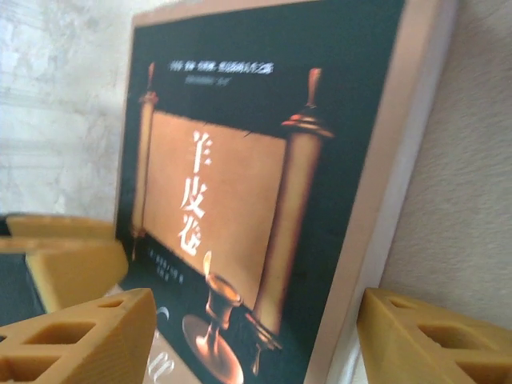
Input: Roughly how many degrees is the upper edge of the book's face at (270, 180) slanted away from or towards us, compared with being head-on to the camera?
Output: towards by 1 deg
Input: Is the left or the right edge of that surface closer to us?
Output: right
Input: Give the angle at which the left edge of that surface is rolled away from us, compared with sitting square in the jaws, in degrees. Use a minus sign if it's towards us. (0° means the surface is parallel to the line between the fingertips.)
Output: 42
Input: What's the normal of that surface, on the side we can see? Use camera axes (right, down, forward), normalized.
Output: x=-0.68, y=0.04, z=-0.73
